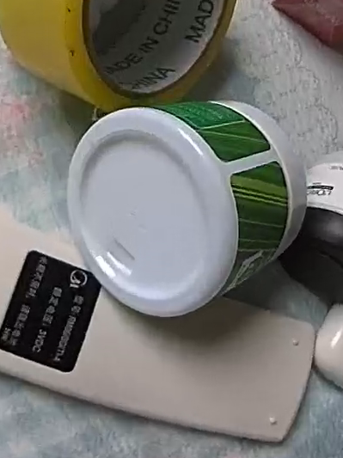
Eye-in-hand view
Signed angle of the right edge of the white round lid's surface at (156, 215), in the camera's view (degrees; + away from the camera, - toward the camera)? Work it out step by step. Normal (right, down, forward): [-0.64, 0.29, -0.72]
Result: -43
